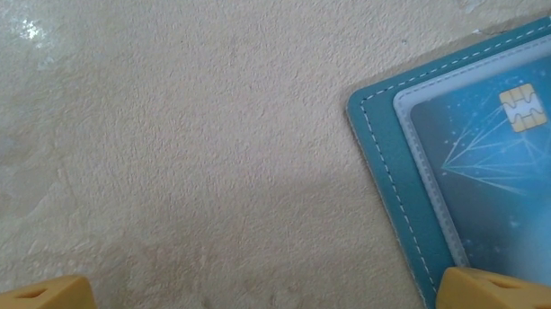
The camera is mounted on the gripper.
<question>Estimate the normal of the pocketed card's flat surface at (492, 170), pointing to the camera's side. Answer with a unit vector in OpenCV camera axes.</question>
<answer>x=-0.04, y=-0.07, z=-1.00</answer>
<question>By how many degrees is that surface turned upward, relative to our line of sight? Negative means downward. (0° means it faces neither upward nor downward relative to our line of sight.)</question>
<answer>2</answer>
